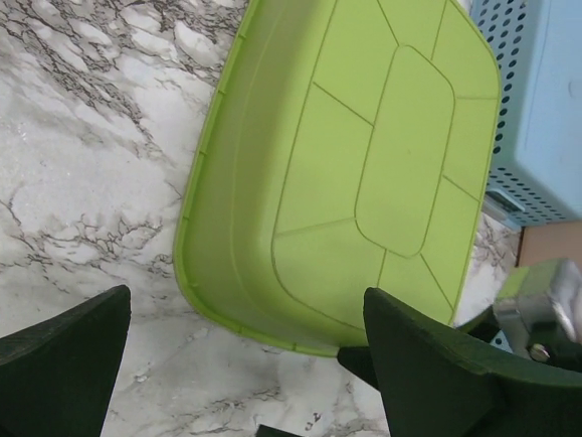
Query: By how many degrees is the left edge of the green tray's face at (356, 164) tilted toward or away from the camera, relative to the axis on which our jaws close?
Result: 32 deg toward the camera
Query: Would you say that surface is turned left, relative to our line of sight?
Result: No
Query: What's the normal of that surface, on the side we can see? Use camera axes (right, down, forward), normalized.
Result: [0.58, -0.07, -0.81]
